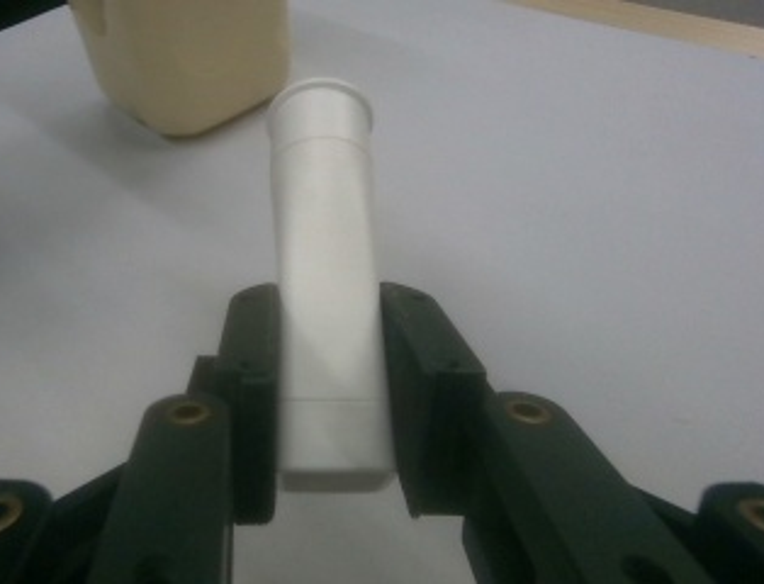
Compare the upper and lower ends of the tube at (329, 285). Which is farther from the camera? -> The upper end.
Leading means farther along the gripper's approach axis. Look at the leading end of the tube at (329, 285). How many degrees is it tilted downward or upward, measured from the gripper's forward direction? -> 45° upward.
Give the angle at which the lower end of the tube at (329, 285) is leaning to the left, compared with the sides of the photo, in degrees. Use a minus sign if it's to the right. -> -3
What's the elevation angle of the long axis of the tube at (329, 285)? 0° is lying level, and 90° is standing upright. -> 15°.
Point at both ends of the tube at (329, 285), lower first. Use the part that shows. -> (337, 490) and (319, 78)
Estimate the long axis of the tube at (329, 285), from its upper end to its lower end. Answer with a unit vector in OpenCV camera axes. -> [0.08, 0.89, -0.44]
